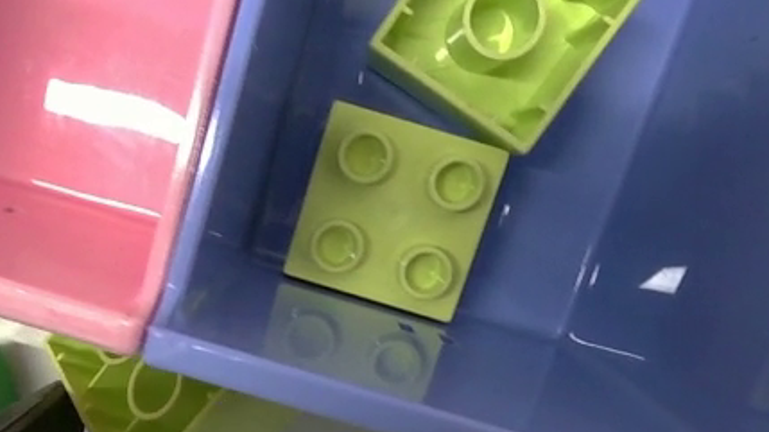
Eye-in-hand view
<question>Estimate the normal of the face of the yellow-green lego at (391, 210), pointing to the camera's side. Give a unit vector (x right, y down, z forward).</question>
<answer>[0.08, 0.01, -1.00]</answer>
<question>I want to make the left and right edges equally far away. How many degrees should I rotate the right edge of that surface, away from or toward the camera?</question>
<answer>turn it toward the camera by 5 degrees</answer>
